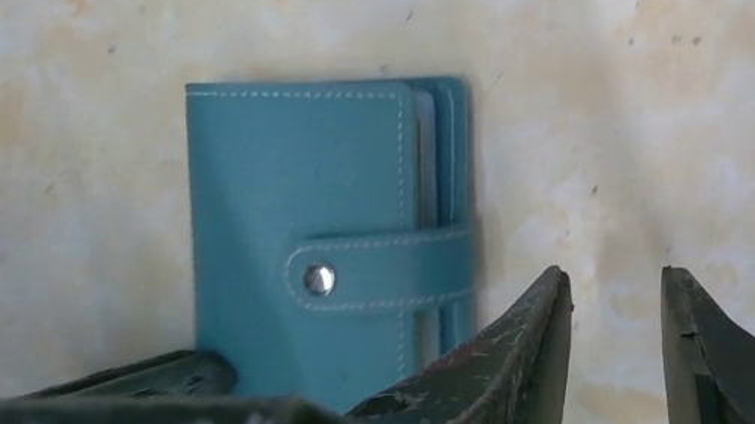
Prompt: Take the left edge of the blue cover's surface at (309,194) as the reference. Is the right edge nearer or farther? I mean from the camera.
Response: Nearer.

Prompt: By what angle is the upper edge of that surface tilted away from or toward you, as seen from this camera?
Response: 5 deg toward.

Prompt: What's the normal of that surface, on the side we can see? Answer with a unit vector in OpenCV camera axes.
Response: [-0.50, 0.10, -0.86]

